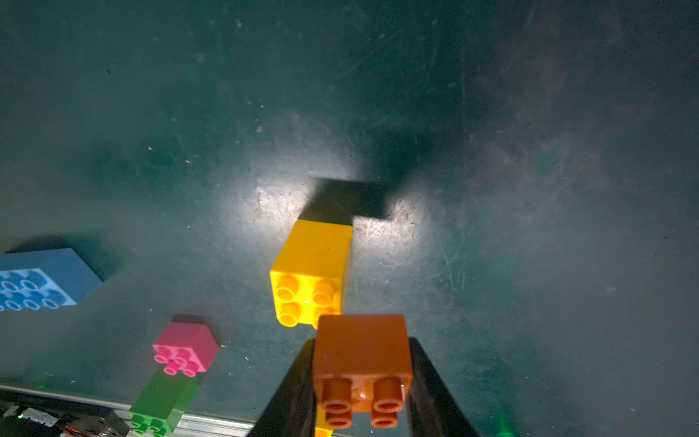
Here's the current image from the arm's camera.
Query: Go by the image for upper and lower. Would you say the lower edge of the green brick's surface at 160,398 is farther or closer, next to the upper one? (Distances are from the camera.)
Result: Closer
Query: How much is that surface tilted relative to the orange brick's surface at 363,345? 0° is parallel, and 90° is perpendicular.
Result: 13°
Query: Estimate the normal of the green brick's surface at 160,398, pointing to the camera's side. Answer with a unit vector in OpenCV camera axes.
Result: (0.20, -0.84, -0.51)
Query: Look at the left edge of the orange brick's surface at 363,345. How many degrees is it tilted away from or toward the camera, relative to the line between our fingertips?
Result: Toward the camera by 3°
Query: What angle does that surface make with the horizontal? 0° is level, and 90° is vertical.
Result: 81°
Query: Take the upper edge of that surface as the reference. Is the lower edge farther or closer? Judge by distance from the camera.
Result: Closer
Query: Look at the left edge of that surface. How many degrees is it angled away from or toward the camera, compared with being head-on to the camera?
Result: Toward the camera by 6°
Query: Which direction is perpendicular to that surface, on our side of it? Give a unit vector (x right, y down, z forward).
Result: (0.05, -0.75, -0.66)
